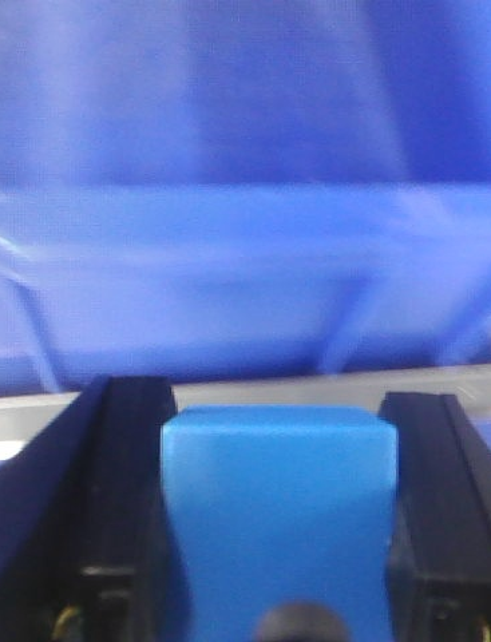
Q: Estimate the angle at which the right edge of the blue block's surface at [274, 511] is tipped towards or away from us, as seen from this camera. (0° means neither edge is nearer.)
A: Away from us by 4°.
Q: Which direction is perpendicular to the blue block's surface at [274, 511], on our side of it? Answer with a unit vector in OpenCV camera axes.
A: x=0.02, y=0.06, z=-1.00
